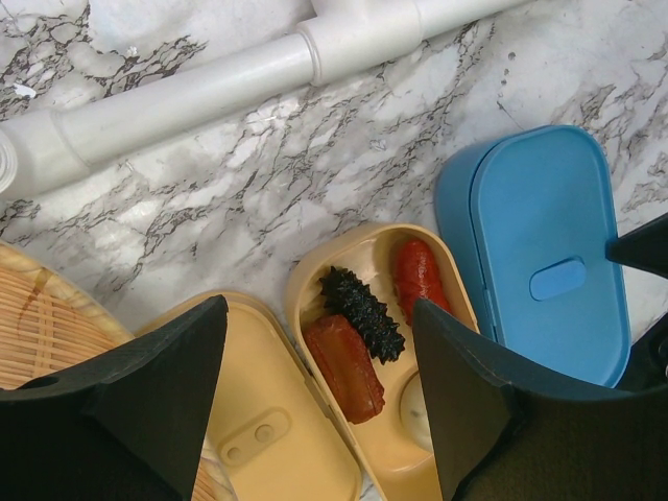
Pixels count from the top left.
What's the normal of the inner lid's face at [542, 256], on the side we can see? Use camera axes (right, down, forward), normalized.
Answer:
[0.30, 0.11, -0.95]
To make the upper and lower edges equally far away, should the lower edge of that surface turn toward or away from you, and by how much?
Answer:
Turn it 10° toward me
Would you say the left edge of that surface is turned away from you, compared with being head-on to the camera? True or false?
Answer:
False
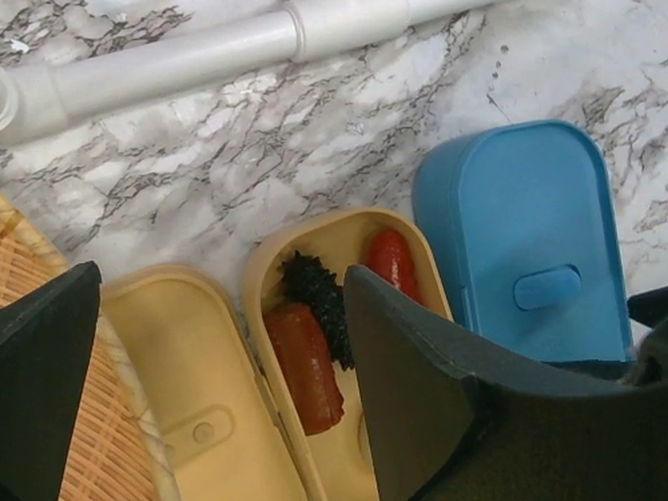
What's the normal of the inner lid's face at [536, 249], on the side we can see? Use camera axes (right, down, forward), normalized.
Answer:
[0.41, 0.07, -0.91]
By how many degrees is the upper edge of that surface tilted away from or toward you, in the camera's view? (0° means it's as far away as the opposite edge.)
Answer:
4° toward
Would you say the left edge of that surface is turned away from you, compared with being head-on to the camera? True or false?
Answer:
False
